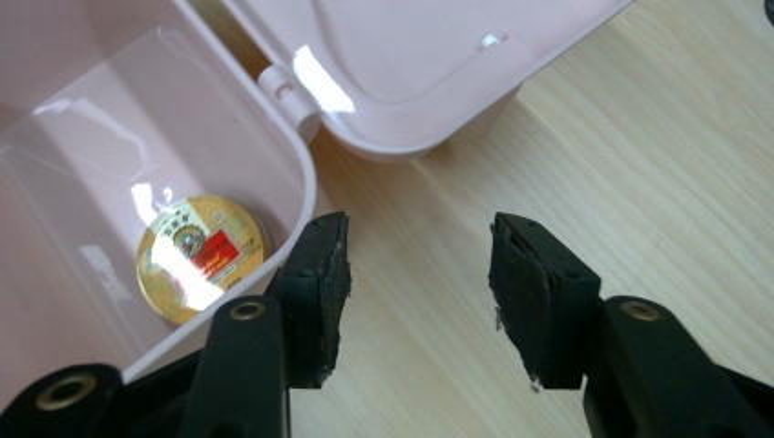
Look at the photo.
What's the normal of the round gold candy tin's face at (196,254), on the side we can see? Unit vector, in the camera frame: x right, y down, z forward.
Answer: [-0.02, -0.20, -0.98]
